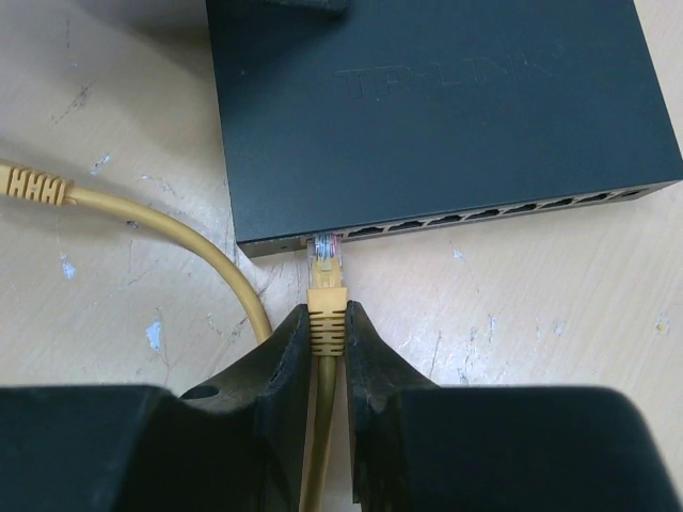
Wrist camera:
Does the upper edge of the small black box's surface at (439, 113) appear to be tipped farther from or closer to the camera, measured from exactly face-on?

farther

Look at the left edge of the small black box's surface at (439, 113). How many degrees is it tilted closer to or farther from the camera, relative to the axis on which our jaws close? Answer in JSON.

{"direction": "closer", "degrees": 5}

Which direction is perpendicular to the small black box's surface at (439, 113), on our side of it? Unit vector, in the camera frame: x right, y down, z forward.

(0.07, -0.15, -0.99)

